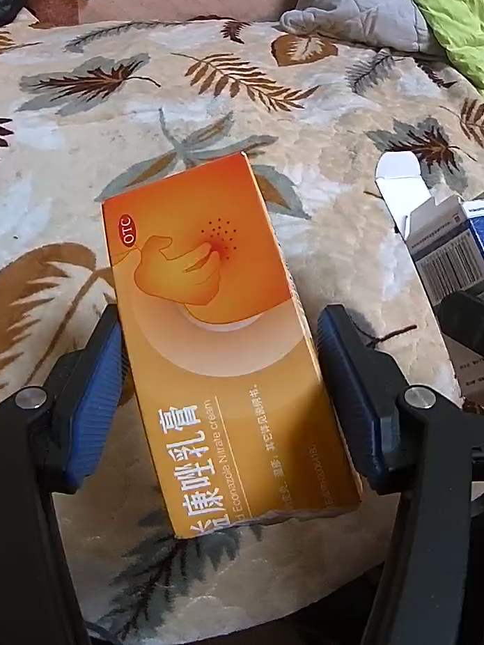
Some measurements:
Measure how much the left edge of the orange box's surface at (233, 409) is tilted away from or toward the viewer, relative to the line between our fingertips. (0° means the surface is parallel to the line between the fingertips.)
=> away by 8 deg
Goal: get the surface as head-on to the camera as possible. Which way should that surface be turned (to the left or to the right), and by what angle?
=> turn it right by 6 deg
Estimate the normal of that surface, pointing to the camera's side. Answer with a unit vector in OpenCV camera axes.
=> x=-0.08, y=-0.26, z=-0.96
